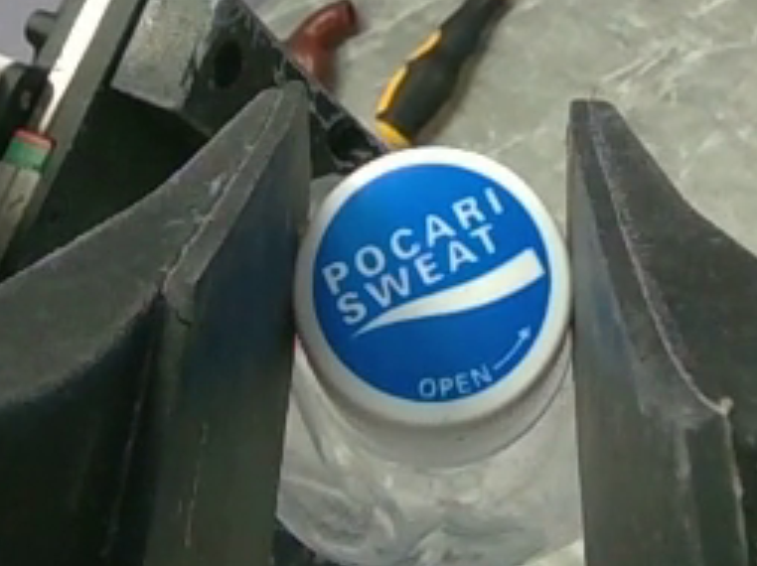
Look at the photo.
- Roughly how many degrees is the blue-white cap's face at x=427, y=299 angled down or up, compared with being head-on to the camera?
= 8° up
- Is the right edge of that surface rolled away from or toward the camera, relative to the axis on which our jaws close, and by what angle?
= 1° away
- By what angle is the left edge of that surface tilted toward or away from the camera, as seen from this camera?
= 2° away
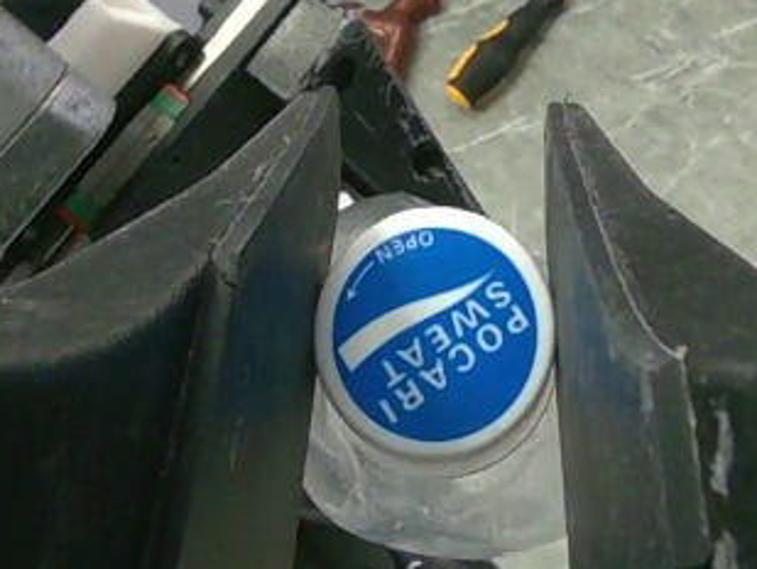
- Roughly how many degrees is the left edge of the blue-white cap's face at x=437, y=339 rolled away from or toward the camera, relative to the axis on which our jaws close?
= 1° away
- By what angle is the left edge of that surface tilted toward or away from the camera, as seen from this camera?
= 4° away
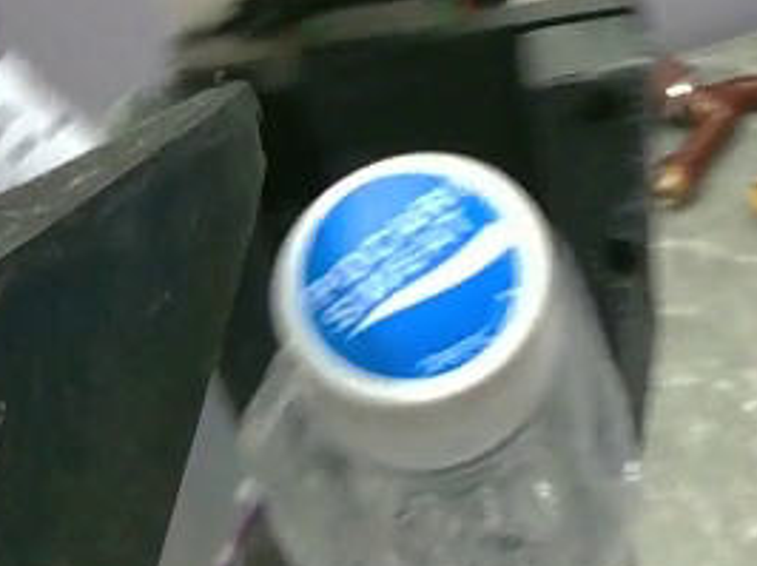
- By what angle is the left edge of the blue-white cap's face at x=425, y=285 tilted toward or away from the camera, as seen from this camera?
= 11° away
